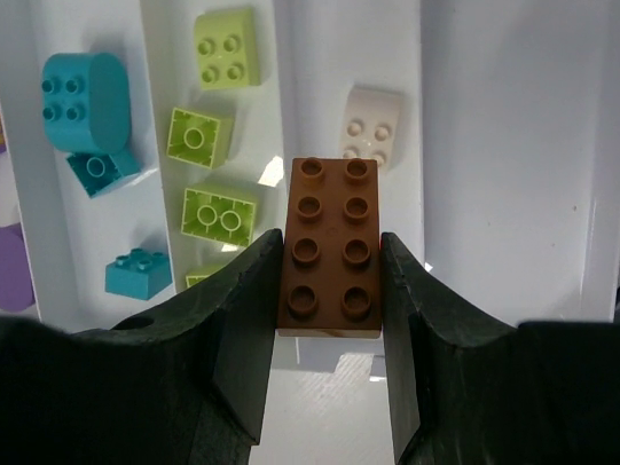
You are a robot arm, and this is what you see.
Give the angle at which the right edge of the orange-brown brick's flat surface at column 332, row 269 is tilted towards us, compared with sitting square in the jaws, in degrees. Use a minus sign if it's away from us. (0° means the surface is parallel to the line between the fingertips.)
-1
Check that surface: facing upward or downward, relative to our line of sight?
Upward
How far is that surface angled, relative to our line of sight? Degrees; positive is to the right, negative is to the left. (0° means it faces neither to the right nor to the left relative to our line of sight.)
-1
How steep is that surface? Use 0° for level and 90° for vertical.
46 degrees
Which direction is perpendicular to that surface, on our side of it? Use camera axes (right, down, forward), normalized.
(-0.06, -0.46, -0.89)
